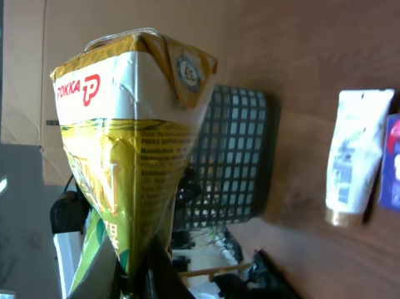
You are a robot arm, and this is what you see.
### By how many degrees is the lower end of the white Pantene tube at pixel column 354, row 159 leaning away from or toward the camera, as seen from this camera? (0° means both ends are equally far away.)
5 degrees away from the camera

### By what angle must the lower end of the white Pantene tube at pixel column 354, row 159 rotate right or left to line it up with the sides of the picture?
turn it 10 degrees right

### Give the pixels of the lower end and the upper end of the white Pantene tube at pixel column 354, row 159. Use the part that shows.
column 342, row 227 and column 366, row 90

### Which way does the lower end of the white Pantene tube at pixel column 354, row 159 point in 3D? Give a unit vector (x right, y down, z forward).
[-0.09, 0.99, 0.11]

